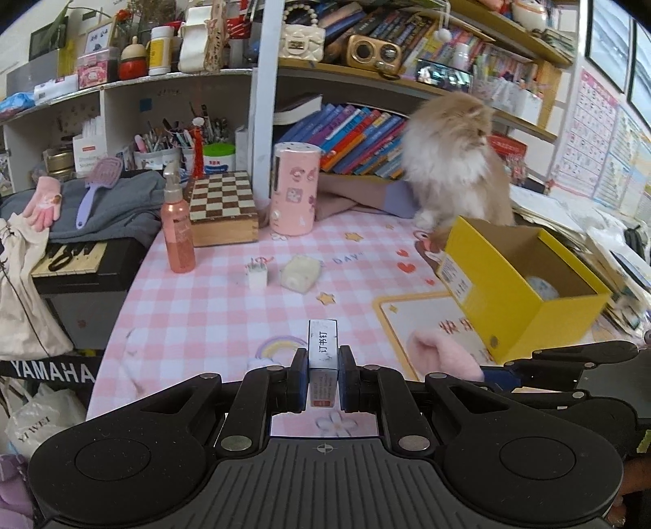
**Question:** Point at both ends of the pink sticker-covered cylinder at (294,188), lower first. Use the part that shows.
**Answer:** (291,235) and (298,142)

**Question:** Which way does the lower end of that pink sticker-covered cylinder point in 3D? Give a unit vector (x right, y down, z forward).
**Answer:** (-0.11, 0.84, 0.53)

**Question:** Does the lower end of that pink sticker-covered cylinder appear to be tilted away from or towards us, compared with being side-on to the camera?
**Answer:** away

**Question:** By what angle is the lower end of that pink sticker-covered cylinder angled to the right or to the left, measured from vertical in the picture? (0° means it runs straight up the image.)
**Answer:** left by 5°

